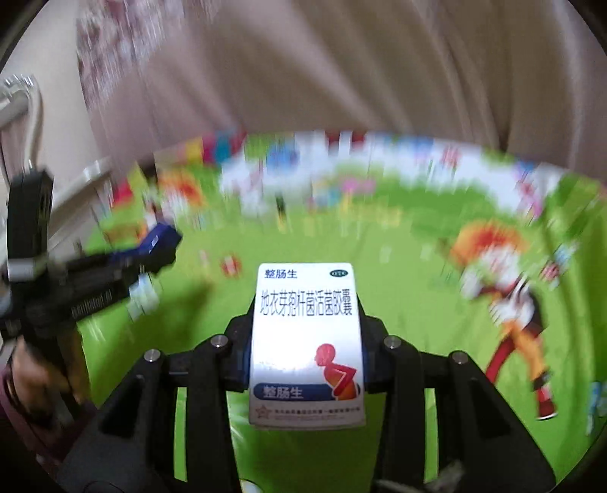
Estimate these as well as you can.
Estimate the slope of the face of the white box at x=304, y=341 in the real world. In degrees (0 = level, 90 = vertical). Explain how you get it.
Normal (right, down, forward): x=-0.03, y=-0.61, z=-0.79
Up: x=-0.19, y=-0.78, z=-0.60
Result: 17°.
